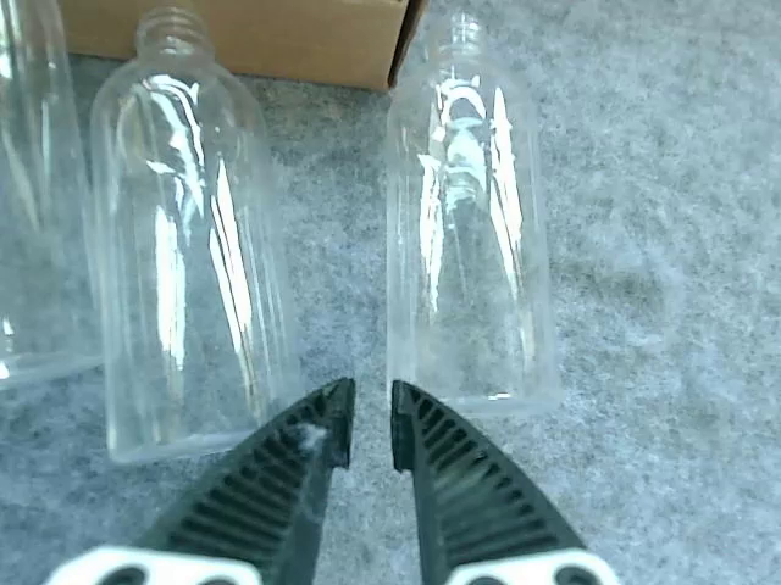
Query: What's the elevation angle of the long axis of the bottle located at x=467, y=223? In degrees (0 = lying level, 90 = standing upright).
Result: 3 degrees
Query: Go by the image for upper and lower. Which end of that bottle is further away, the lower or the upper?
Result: upper
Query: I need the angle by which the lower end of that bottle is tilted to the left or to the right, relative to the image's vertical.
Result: right by 2 degrees
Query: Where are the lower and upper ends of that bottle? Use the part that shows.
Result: x=474, y=413 and x=460, y=13
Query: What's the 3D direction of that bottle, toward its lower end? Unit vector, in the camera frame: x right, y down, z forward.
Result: x=0.00, y=0.97, z=-0.23
